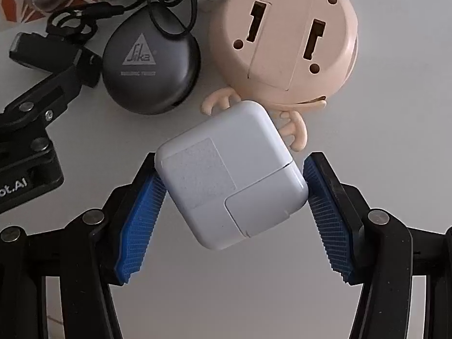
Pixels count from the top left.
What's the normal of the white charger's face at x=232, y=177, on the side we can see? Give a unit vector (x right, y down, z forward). [-0.04, 0.12, -0.99]
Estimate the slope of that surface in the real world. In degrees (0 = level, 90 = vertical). 10°
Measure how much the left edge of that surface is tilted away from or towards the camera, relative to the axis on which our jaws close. 1° away
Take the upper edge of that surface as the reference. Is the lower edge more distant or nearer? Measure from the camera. More distant
